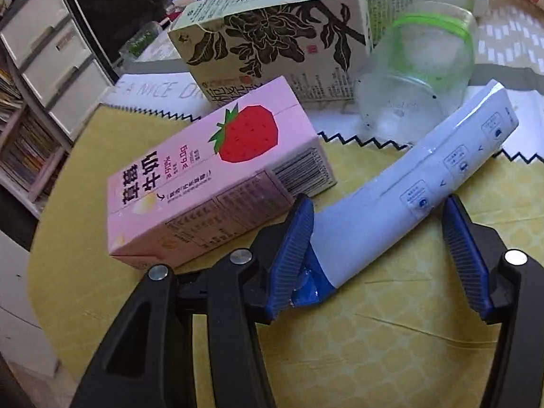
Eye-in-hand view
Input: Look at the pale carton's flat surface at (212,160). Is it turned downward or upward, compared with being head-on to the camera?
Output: Up.
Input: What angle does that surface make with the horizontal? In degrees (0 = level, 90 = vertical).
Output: 2°.
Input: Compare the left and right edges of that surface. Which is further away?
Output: Left.
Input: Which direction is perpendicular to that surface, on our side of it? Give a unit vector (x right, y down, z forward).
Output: [-0.42, -0.38, -0.82]
